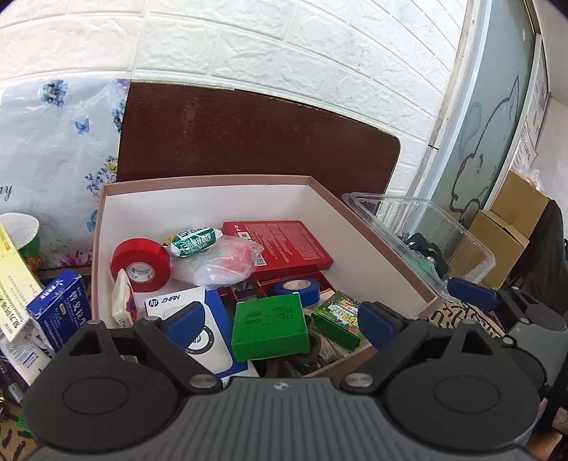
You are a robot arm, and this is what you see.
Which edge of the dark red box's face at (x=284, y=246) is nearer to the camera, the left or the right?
left

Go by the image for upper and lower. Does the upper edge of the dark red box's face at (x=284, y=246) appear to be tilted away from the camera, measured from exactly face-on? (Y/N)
Y

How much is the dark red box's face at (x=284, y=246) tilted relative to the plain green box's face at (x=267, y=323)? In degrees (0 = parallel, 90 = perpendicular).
31 deg

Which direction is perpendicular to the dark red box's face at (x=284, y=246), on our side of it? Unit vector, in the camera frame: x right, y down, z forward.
(0.33, -0.78, -0.53)

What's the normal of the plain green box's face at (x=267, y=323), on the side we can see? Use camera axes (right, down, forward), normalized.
(-0.14, -0.93, -0.33)

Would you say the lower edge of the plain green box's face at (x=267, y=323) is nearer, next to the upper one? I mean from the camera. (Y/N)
Y

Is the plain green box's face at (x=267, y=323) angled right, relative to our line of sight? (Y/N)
N

